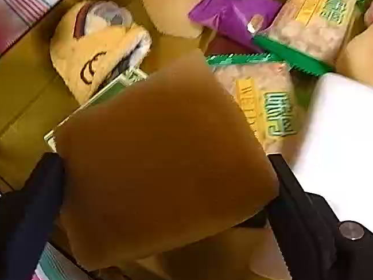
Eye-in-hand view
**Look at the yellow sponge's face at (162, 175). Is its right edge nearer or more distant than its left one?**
nearer

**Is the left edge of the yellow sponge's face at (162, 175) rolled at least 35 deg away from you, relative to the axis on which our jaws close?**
no

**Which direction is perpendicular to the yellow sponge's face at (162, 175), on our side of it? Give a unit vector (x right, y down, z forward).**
(-0.16, -0.19, -0.97)

